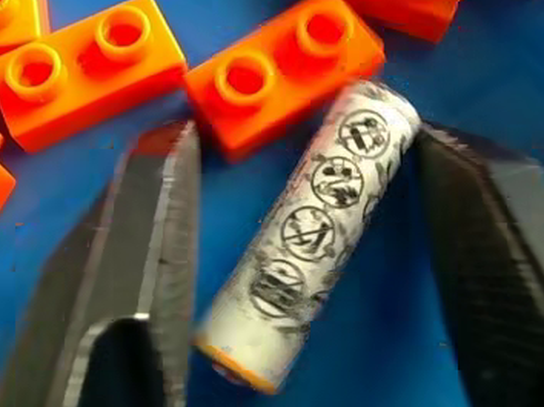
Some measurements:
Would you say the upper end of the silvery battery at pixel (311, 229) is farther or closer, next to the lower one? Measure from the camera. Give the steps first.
Ends: upper (392, 90); lower (226, 375)
Axis, lower to upper (right, down, forward): x=0.51, y=-0.82, z=0.26
Result: farther

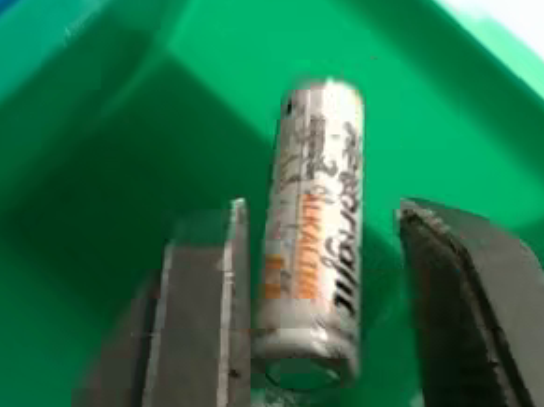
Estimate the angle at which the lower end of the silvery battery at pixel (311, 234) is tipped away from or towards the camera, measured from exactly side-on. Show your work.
Ends: lower (302, 392); upper (320, 80)
Axis, upper to lower (right, down, forward): x=-0.08, y=0.63, z=-0.77
Result: towards by 51 degrees

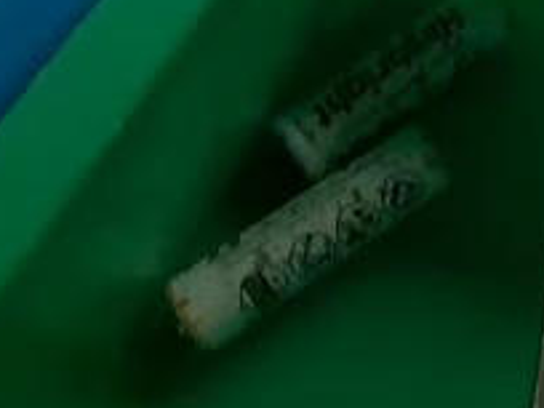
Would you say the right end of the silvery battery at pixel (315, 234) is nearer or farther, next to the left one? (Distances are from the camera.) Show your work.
Ends: right (436, 152); left (180, 325)
Axis, left to right (right, down, forward): x=0.83, y=-0.53, z=0.16
Result: farther

